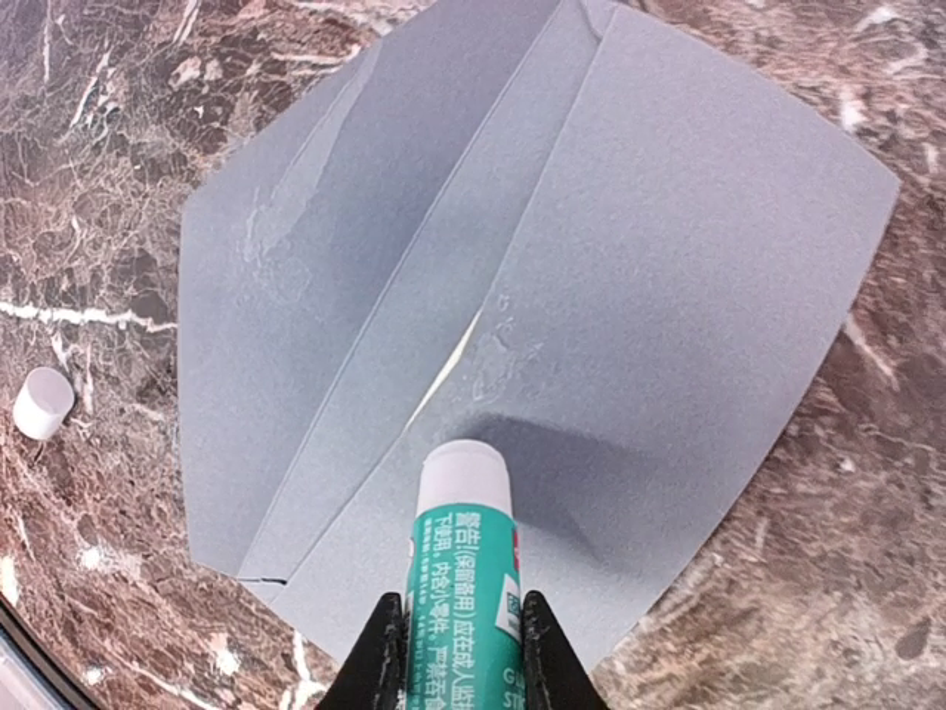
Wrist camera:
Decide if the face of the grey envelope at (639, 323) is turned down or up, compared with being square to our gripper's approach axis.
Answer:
up
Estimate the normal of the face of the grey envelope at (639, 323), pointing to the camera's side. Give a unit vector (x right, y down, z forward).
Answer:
(-0.21, 0.05, -0.98)
